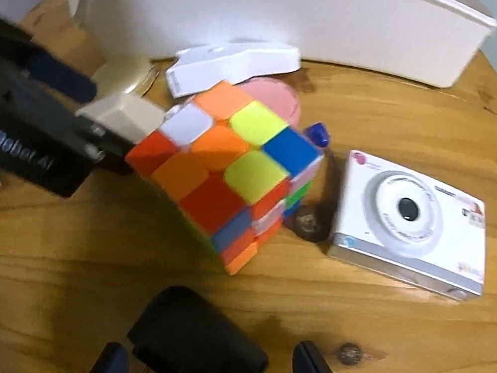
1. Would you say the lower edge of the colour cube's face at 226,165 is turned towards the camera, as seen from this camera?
yes
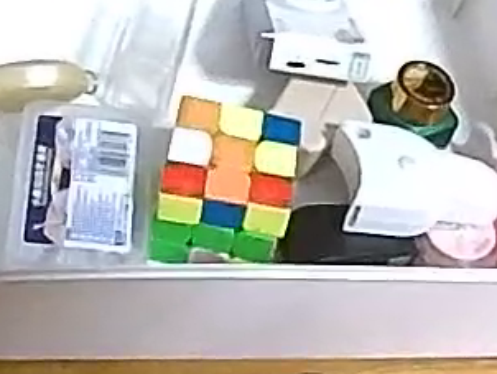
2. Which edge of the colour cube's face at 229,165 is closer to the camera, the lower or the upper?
the lower edge
